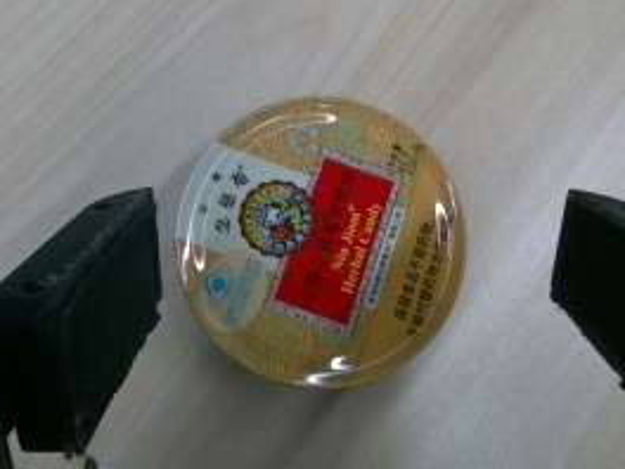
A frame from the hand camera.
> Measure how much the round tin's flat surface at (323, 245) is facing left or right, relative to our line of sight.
4 degrees right.
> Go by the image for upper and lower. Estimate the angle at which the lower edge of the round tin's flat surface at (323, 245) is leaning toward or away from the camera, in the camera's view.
6 degrees toward.
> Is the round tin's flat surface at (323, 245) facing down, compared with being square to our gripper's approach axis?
No.
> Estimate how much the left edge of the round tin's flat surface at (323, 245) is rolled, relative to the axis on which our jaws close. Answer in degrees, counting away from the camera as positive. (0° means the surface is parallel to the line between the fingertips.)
-3
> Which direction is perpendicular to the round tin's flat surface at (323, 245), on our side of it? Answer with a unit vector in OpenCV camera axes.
(0.06, -0.12, -0.99)
